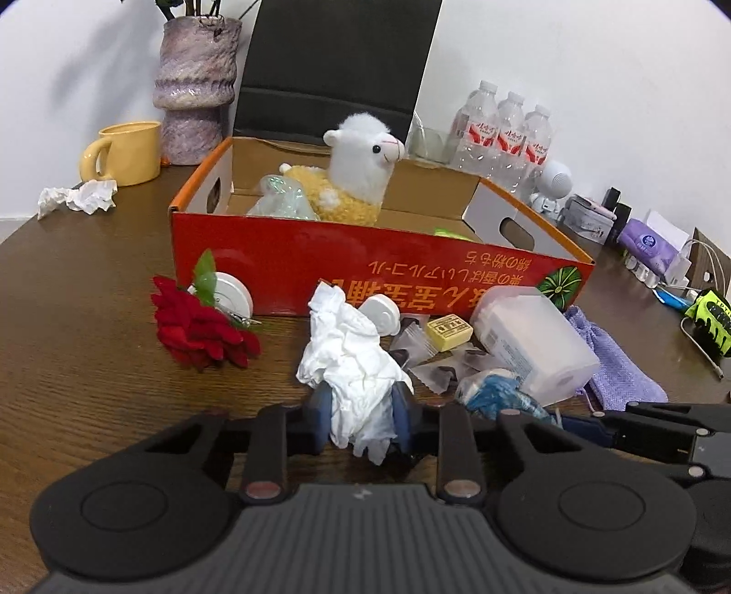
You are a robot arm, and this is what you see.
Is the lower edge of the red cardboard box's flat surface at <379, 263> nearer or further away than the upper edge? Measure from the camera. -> further away
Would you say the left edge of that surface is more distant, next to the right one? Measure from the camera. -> no
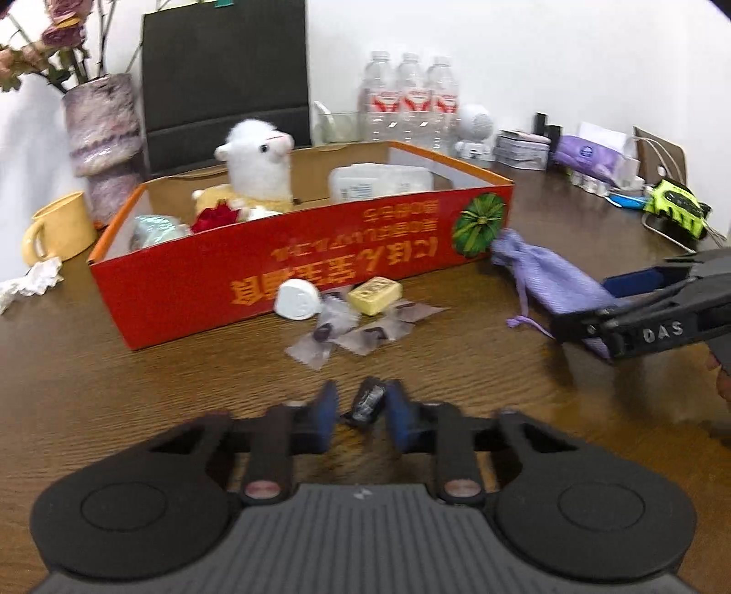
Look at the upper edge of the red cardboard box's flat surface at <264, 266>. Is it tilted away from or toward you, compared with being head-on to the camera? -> toward
